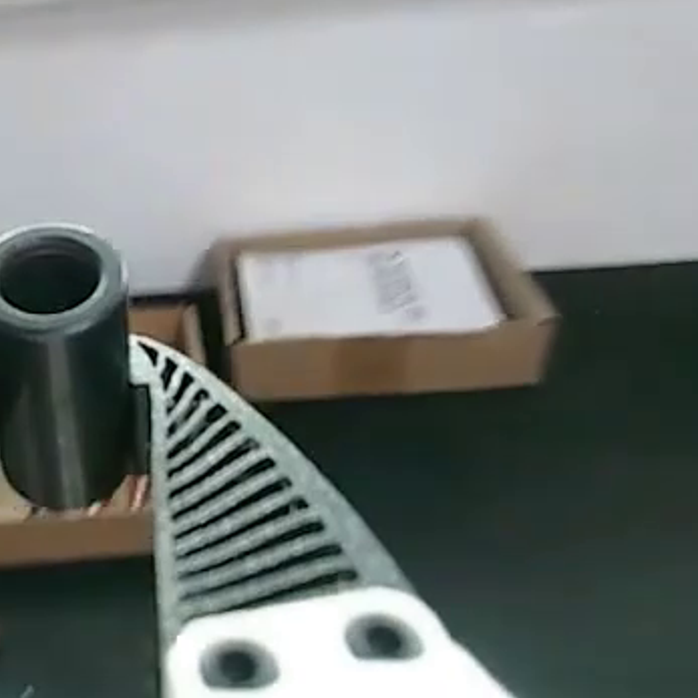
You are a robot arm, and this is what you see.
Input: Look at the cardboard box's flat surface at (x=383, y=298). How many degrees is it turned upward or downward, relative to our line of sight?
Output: Up by 51 degrees
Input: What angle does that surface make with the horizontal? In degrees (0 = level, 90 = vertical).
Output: 2 degrees
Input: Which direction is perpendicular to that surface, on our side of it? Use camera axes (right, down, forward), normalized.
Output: x=0.01, y=-0.74, z=-0.67
